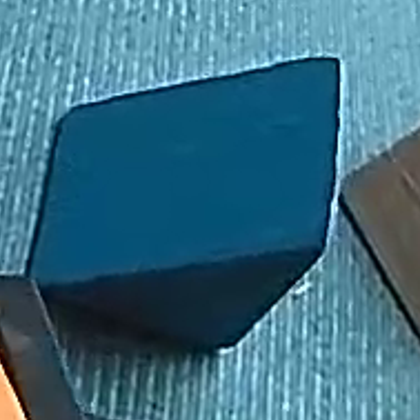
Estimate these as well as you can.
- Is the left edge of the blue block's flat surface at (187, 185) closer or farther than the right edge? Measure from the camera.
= farther
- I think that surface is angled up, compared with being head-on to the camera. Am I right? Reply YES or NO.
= YES
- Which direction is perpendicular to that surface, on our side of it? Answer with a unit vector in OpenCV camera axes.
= [-0.37, -0.58, -0.73]
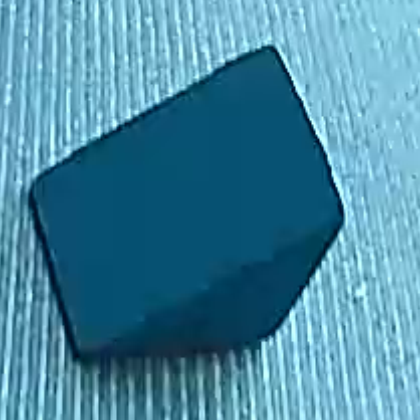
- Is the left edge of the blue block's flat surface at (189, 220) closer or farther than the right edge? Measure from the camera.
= farther
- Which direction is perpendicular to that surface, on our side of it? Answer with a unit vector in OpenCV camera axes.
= [-0.37, -0.41, -0.83]
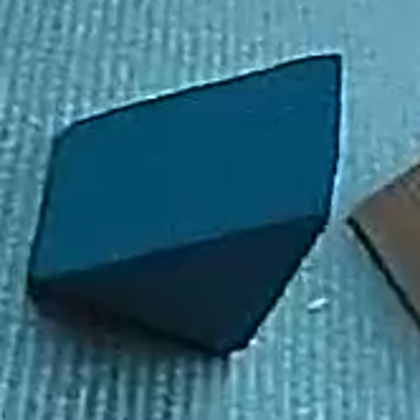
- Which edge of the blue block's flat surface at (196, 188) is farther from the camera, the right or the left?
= left
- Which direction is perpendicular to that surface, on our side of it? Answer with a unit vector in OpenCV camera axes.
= [-0.41, -0.68, -0.61]
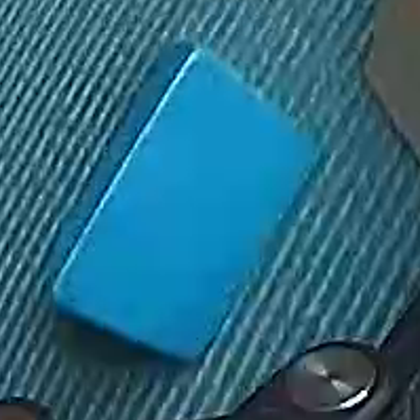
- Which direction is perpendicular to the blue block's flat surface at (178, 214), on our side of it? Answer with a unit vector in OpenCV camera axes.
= [0.63, 0.46, -0.62]
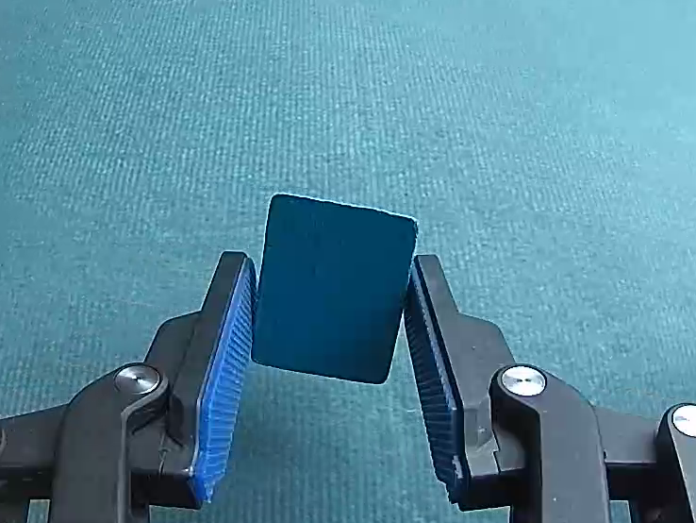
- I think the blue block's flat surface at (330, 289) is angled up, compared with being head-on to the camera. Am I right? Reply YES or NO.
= NO
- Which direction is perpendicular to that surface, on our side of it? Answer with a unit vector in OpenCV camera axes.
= [-0.04, 0.32, -0.95]
